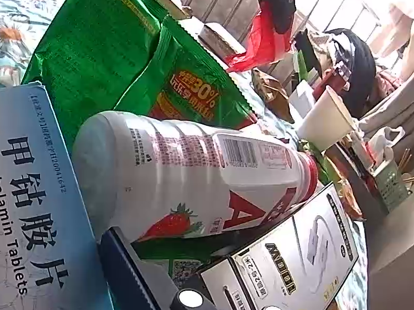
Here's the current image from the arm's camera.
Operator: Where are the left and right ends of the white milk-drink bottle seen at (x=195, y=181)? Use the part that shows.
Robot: (x=69, y=170) and (x=316, y=191)
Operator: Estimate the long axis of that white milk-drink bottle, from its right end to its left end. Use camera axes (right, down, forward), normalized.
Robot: x=-0.74, y=-0.10, z=-0.66
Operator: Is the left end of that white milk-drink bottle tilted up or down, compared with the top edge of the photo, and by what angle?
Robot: 5° up
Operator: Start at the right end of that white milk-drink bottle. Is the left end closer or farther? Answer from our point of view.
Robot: closer
